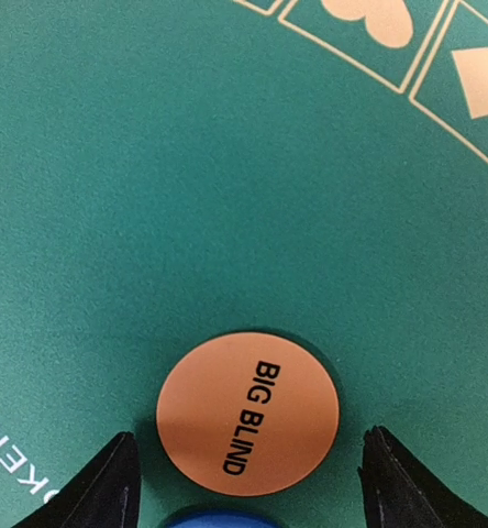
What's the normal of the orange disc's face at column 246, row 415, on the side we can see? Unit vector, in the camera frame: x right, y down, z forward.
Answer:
x=0.05, y=0.00, z=-1.00
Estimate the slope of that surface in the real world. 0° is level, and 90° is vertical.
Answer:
1 degree
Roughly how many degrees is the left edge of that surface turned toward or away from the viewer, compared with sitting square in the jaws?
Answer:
4 degrees toward
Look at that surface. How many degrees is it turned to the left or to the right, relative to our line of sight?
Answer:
4 degrees right
